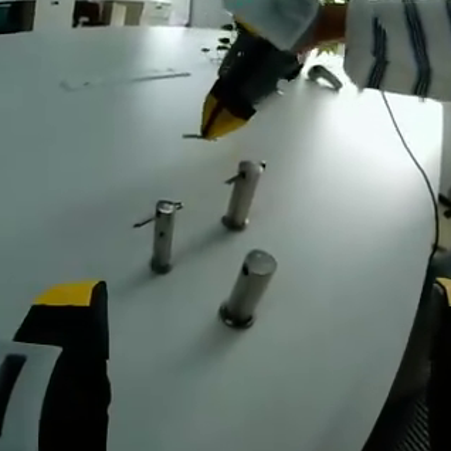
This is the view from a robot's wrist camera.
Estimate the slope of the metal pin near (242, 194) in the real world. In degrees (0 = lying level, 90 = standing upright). 88°.
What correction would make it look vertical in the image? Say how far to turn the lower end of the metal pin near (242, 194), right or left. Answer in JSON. {"turn": "right", "degrees": 15}
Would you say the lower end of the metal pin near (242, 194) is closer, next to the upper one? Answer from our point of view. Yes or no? No.
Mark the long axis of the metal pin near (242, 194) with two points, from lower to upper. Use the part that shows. (233, 229) and (251, 159)
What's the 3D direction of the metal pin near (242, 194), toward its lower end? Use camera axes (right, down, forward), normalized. x=-0.17, y=0.71, z=0.68
